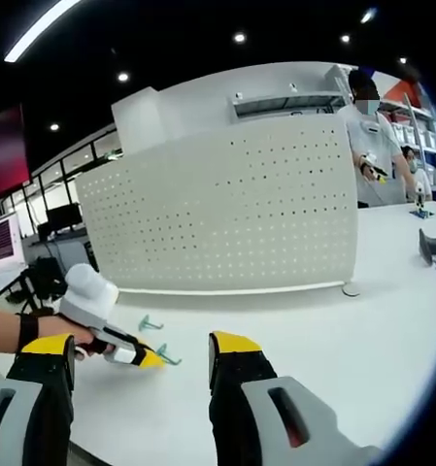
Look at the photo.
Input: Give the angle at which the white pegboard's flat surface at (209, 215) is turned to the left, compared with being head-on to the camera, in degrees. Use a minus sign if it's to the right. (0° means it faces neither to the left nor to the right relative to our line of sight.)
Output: 11
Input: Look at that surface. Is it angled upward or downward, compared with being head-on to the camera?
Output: Downward
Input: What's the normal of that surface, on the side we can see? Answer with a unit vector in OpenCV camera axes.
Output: [-0.15, 0.28, -0.95]
